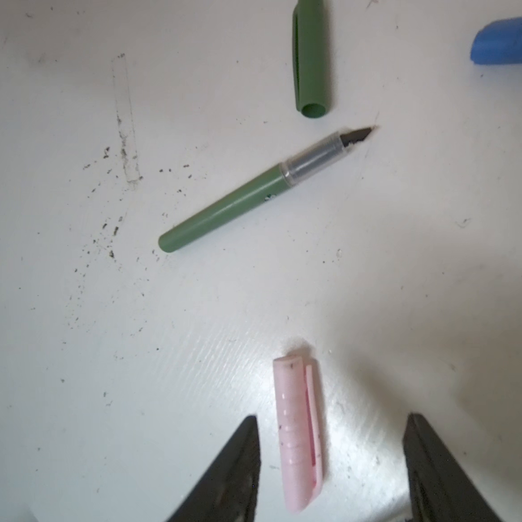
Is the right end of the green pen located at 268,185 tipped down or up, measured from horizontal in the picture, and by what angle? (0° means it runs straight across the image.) 30 degrees up.
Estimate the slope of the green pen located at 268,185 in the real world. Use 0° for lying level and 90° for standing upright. 1 degree.
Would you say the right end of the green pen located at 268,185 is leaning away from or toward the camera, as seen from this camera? Toward.
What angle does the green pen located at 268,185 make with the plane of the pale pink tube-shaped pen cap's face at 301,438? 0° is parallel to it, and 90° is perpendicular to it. 17 degrees.
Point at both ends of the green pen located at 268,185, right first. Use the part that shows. 372,126 and 160,247
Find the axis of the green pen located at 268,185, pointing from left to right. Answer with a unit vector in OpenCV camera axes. x=0.81, y=-0.39, z=-0.45
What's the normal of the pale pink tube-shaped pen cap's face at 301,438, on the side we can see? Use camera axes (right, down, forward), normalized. x=-0.22, y=-0.10, z=-0.97
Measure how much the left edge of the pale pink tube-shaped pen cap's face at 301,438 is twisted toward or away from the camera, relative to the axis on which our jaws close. 0 degrees.
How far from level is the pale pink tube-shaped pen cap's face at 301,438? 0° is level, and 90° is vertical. 19 degrees.
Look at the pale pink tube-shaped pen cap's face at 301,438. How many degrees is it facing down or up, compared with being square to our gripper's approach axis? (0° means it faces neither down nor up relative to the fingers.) 33 degrees up.
